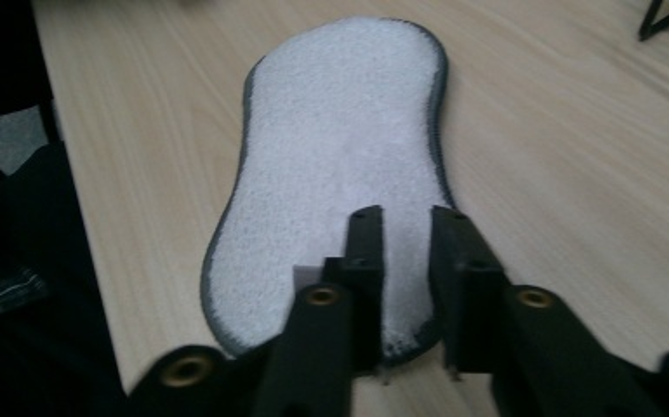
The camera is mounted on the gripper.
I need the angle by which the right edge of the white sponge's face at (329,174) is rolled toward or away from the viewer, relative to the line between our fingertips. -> 9 degrees toward
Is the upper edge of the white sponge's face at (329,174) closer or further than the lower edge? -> further
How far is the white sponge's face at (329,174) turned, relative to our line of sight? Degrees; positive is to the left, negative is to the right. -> 16
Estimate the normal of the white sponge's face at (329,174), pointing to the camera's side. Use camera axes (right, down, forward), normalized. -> x=-0.22, y=-0.45, z=-0.87
